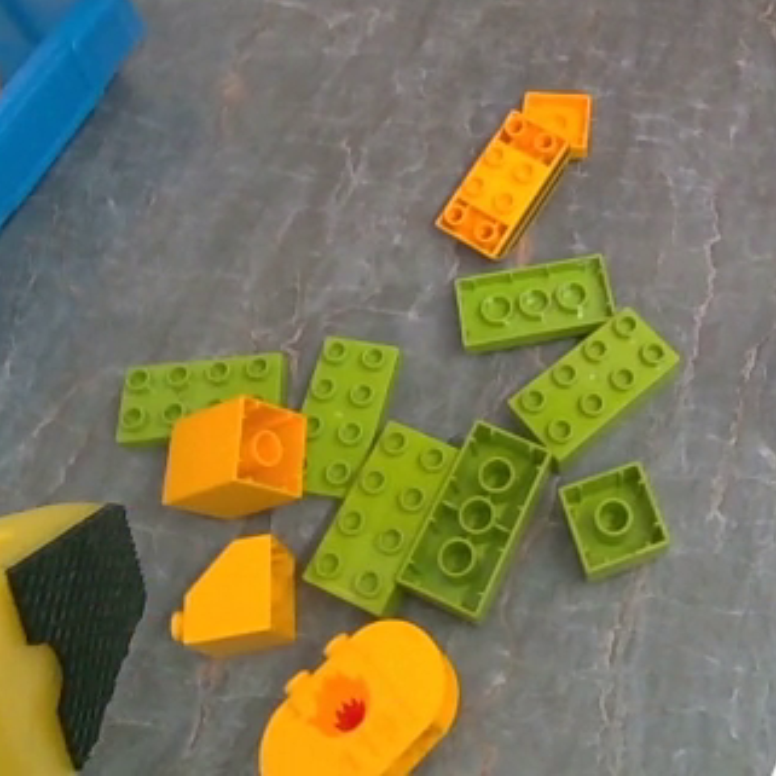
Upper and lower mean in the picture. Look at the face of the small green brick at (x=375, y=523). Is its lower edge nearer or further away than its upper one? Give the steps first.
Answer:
Normal (right, down, forward): (-0.21, -0.39, -0.90)
Result: Nearer.
